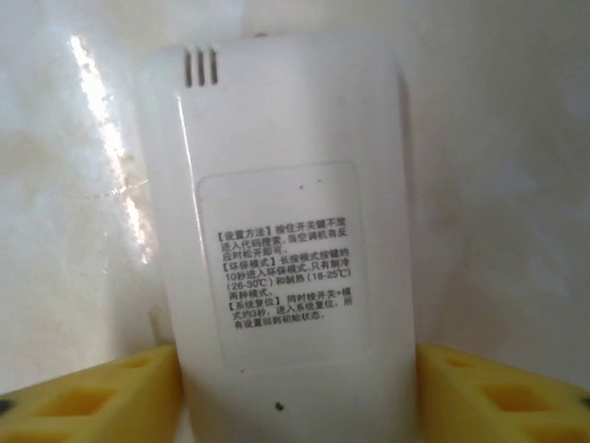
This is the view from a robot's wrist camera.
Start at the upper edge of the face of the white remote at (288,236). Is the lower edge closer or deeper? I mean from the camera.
Deeper.
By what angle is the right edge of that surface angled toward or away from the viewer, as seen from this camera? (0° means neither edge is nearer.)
Away by 2°.
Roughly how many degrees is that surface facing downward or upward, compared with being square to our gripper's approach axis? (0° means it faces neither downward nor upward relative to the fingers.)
Up by 17°.
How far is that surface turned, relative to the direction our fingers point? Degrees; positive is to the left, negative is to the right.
-3
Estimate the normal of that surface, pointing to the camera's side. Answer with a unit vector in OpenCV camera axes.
[0.05, 0.14, -0.99]
